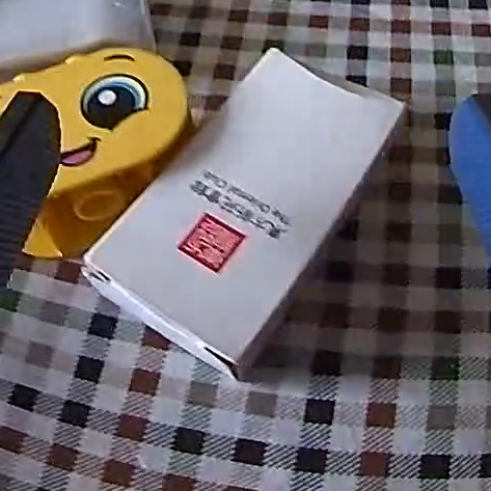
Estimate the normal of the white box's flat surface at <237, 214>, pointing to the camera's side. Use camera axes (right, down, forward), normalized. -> [-0.07, -0.40, -0.92]
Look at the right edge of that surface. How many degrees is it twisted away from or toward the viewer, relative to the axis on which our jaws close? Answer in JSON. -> {"direction": "toward", "degrees": 4}
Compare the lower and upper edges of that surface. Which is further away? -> Upper
